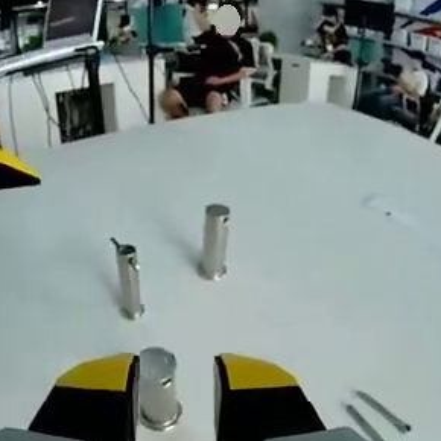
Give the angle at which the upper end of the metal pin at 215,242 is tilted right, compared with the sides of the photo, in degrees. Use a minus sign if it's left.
5

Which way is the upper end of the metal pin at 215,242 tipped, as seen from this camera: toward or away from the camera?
Toward

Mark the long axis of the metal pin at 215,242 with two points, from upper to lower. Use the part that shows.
218,204 and 211,279

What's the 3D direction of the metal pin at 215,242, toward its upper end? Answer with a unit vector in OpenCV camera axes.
(0.07, -0.84, -0.54)

